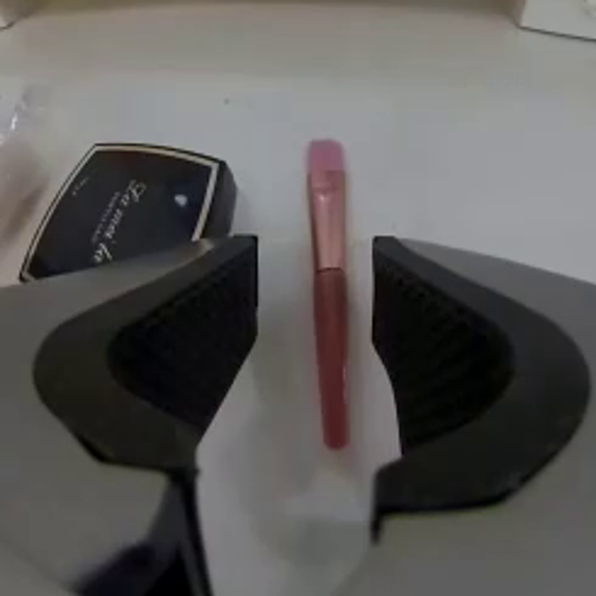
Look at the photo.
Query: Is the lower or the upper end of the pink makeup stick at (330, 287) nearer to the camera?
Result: Lower.
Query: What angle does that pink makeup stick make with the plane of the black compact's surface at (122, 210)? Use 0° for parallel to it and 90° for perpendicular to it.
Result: 5 degrees.
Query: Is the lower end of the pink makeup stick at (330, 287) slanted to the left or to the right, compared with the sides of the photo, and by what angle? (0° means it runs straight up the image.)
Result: 1 degree right.
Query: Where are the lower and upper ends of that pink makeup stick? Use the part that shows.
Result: (333, 449) and (327, 141)
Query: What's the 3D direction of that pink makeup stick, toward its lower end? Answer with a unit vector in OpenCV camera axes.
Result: (-0.03, 0.96, -0.29)
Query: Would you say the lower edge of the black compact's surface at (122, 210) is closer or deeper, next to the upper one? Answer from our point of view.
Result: Closer.
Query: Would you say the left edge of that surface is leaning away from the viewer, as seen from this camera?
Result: Yes.
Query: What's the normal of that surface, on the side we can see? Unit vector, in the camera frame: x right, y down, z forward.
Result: (-0.13, -0.21, -0.97)
